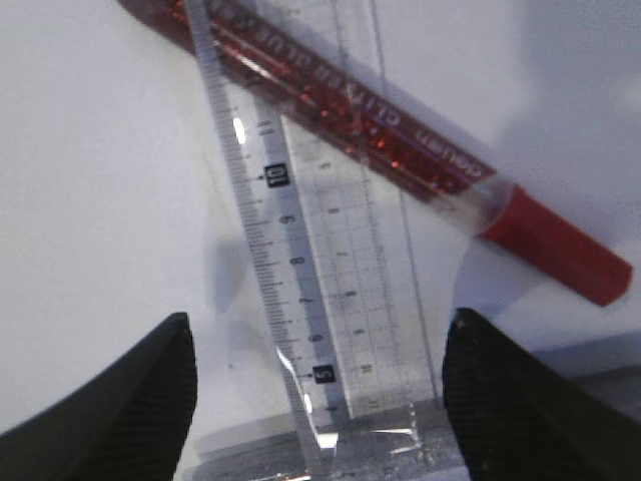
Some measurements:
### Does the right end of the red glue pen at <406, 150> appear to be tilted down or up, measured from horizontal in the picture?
Down

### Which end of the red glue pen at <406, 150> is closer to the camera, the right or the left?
Left

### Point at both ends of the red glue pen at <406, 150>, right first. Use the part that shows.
<623, 293> and <202, 14>

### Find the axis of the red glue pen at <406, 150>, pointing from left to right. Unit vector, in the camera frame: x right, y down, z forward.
x=0.84, y=0.52, z=0.12

